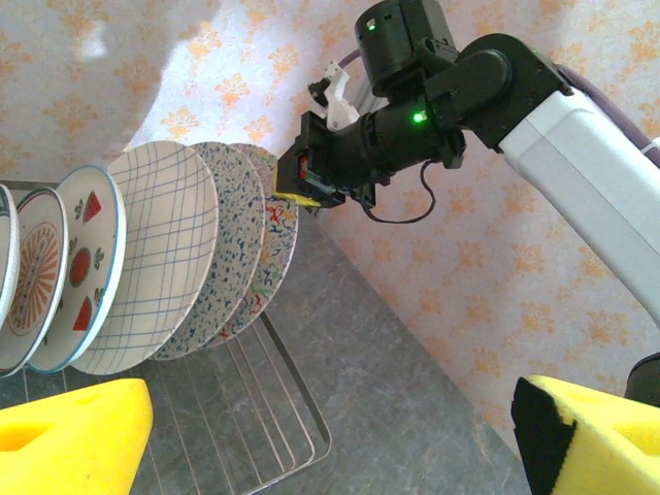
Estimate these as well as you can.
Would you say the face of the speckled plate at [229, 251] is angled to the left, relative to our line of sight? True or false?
True

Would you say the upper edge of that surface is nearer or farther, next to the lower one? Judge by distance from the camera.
Farther

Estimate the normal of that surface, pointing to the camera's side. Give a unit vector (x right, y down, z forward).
(-0.56, -0.27, -0.78)

